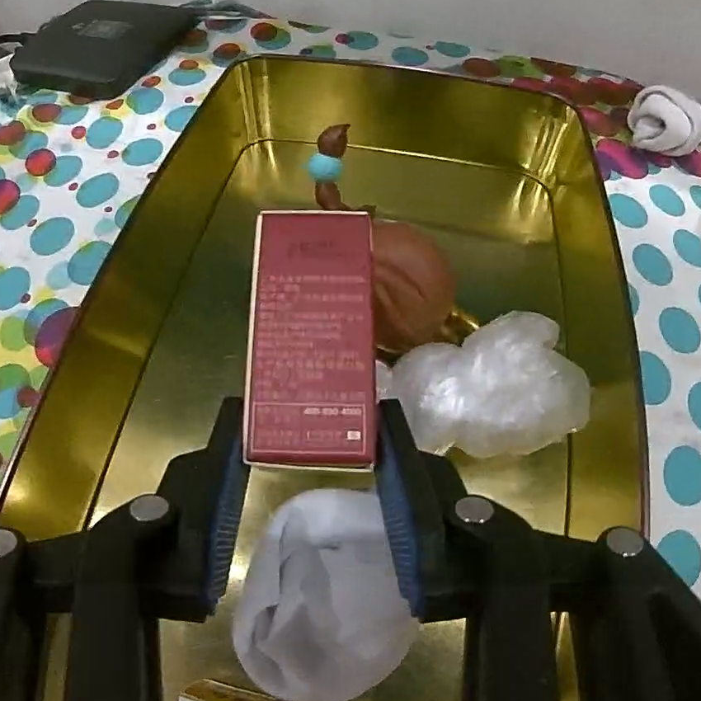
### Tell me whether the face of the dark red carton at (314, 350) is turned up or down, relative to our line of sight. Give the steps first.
Normal (right, down, forward): [0.07, -0.31, -0.95]
Result: Up.

